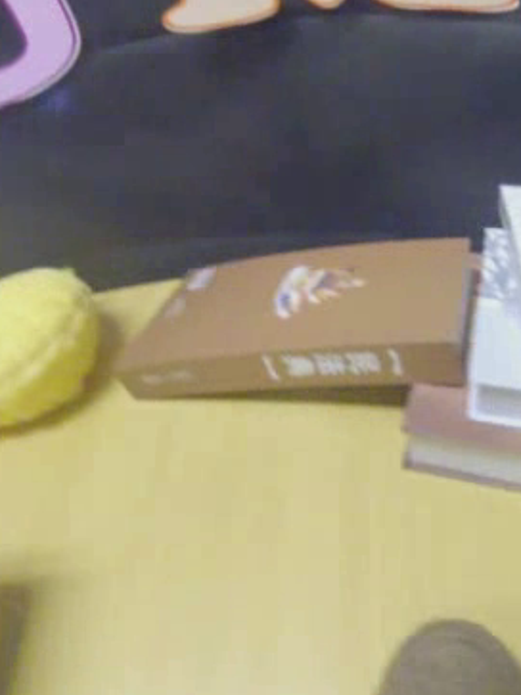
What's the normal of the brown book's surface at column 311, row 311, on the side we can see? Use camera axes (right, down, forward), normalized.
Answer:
x=-0.35, y=-0.79, z=-0.51
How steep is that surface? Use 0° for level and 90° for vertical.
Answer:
9°
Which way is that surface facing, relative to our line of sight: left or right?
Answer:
Left
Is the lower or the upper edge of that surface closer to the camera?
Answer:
The lower edge
